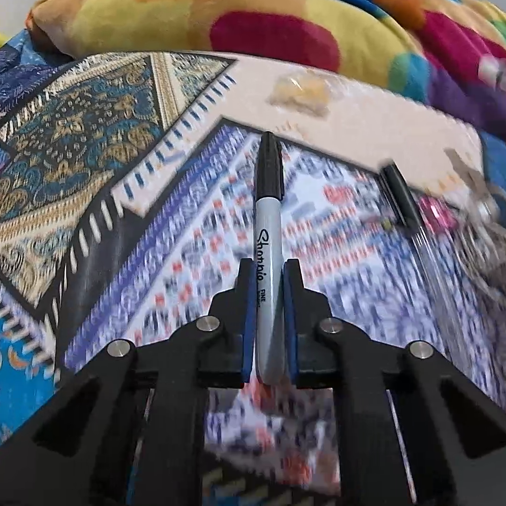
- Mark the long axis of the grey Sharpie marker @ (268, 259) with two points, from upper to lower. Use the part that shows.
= (269, 132) and (269, 385)
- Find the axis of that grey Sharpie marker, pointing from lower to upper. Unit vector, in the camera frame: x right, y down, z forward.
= [0.03, -0.92, 0.40]
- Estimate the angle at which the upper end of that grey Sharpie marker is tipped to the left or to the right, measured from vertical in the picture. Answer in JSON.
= {"direction": "none", "degrees": 0}
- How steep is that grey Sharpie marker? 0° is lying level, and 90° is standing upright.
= 1 deg
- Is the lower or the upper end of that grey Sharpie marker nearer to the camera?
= lower
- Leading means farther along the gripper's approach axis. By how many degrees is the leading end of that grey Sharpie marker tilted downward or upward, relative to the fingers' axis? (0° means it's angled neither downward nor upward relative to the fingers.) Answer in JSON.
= {"direction": "up", "degrees": 40}
